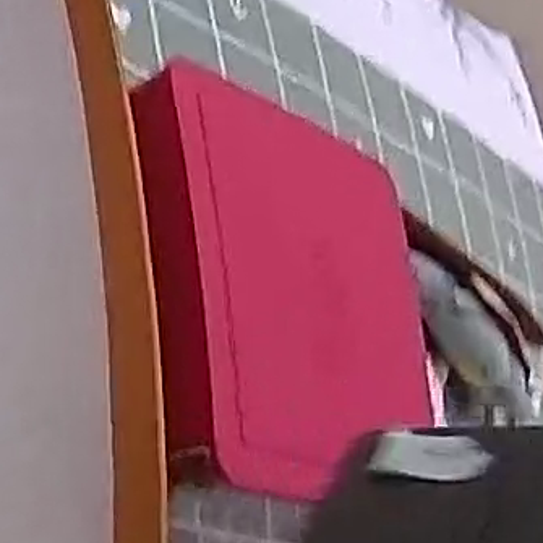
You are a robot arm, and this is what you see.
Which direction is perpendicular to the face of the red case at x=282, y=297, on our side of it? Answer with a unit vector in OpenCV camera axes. x=0.77, y=-0.35, z=-0.54
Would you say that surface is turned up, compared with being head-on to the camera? yes
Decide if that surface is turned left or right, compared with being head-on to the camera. right
